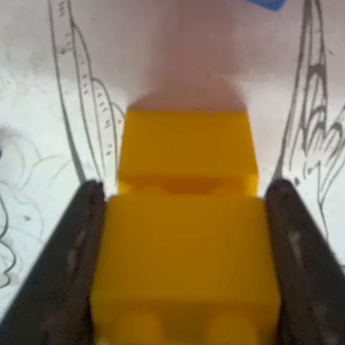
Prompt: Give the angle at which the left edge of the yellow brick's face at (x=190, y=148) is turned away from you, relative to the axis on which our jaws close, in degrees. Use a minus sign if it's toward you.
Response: -1

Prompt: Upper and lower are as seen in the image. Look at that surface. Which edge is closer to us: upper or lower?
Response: Lower

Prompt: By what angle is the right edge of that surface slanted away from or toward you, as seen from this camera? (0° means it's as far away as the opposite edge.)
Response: 2° away

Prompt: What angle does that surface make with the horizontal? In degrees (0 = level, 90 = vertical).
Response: 83°

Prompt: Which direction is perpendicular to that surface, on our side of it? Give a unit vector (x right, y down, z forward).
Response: x=0.01, y=-0.76, z=-0.65

